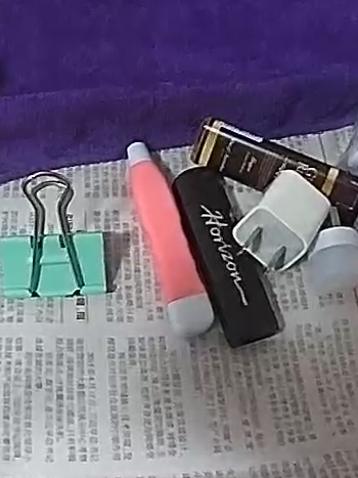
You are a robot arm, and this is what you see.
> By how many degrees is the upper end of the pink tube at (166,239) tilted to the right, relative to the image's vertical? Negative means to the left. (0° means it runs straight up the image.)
-18
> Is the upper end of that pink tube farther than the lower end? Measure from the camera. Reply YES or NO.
YES
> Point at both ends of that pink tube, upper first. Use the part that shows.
(135,142) and (198,335)
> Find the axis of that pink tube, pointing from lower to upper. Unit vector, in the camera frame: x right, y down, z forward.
(-0.30, -0.88, 0.36)
